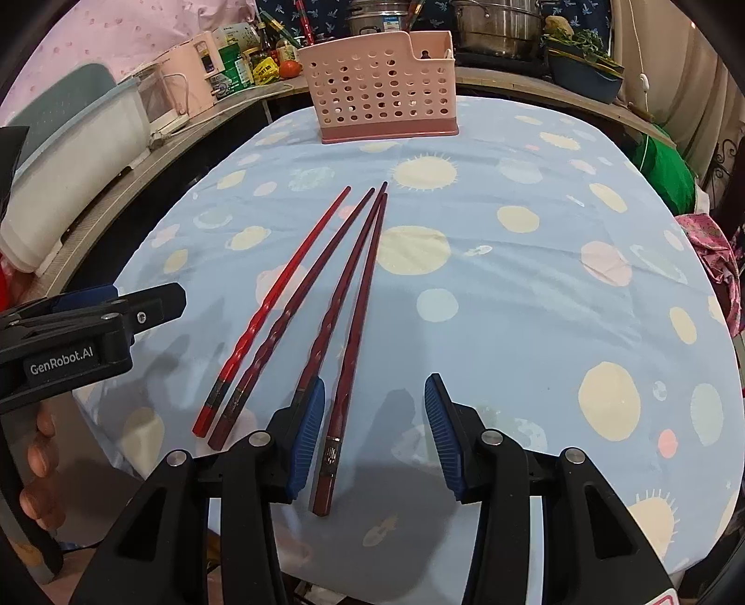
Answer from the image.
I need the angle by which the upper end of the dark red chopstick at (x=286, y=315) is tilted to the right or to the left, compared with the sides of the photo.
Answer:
right by 32°
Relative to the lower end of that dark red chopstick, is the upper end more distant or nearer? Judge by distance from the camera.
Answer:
more distant
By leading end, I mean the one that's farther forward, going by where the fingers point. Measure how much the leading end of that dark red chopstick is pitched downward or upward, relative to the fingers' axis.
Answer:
up by 44°
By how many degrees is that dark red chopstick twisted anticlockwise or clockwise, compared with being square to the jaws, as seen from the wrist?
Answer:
clockwise by 30°
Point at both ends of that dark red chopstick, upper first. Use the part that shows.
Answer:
(x=373, y=188) and (x=213, y=449)
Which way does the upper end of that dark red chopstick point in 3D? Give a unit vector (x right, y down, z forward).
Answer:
x=0.38, y=-0.78, z=0.50
